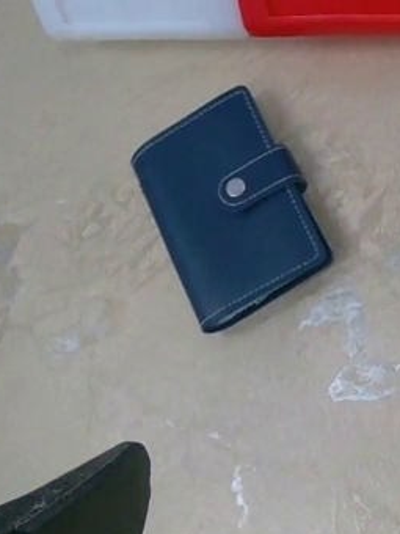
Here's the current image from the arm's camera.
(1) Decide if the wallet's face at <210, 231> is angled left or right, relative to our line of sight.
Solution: Left
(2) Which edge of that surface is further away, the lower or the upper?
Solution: The upper edge
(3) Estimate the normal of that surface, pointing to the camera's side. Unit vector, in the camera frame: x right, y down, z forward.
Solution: x=-0.49, y=-0.23, z=-0.84
